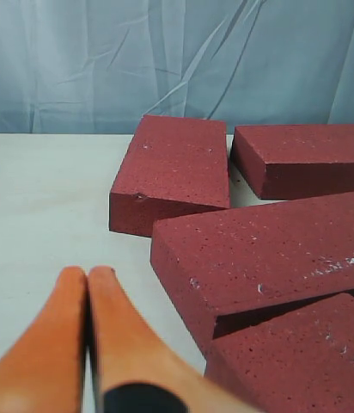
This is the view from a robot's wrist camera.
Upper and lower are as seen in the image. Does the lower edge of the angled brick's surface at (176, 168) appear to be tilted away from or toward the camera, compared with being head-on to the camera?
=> Toward the camera.
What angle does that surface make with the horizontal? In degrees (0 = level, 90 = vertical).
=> 1 deg.
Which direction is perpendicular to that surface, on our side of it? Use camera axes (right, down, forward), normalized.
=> (0.11, -0.85, -0.52)
